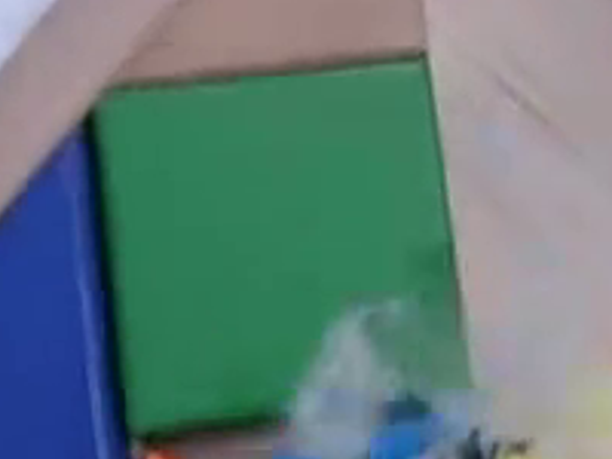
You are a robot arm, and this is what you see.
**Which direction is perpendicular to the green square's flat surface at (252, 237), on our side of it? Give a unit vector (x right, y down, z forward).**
(-0.07, -0.11, -0.99)

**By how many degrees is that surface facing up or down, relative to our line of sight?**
6 degrees up

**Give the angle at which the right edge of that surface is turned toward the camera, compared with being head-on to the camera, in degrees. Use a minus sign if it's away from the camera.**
6

